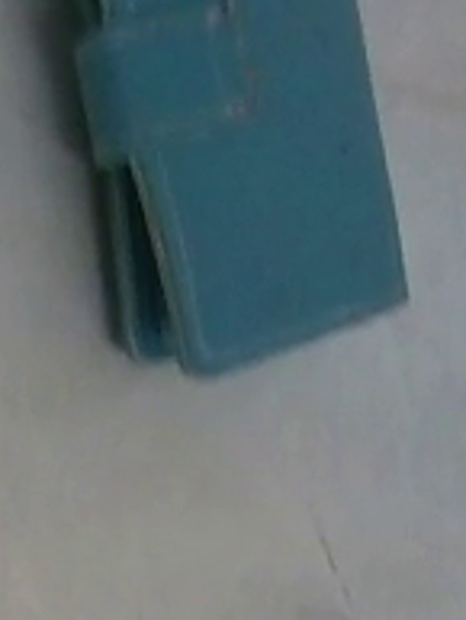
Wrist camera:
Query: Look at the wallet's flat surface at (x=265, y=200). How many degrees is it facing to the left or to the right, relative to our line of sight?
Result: to the right by 55 degrees
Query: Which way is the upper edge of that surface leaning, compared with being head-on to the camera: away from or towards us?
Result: away from us
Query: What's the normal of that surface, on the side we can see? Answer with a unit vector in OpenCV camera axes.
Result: [0.79, -0.21, -0.58]
